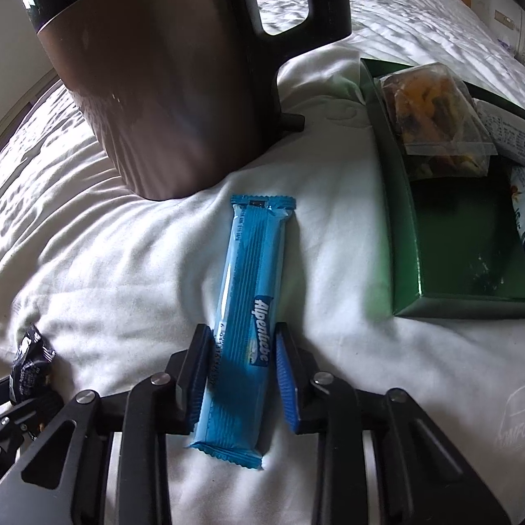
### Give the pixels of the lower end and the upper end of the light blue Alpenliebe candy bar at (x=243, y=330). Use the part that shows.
(x=222, y=464) and (x=261, y=192)

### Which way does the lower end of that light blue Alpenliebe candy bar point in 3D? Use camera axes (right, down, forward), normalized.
x=-0.11, y=0.92, z=-0.38

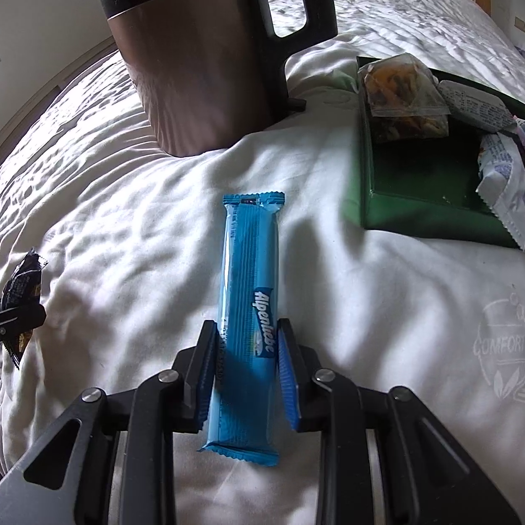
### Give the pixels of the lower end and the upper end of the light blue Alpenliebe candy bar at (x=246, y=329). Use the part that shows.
(x=241, y=465) and (x=251, y=191)

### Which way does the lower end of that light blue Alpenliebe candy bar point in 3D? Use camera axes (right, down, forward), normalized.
x=-0.01, y=0.91, z=-0.41

